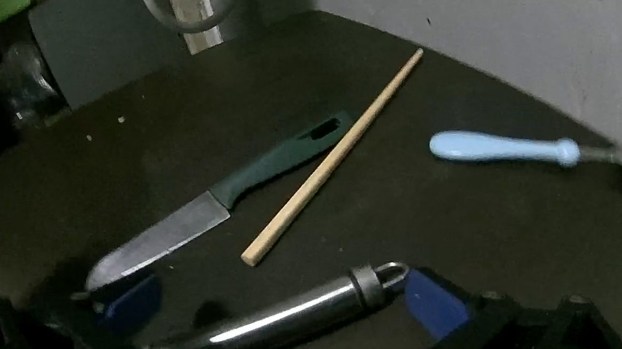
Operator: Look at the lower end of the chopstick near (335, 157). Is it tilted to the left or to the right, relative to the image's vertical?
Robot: Left
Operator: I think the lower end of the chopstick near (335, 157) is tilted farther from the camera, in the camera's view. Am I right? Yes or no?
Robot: No
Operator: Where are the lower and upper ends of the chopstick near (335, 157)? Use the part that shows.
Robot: (246, 264) and (422, 49)
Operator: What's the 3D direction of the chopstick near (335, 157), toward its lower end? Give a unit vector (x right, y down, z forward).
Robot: [-0.53, 0.62, -0.59]
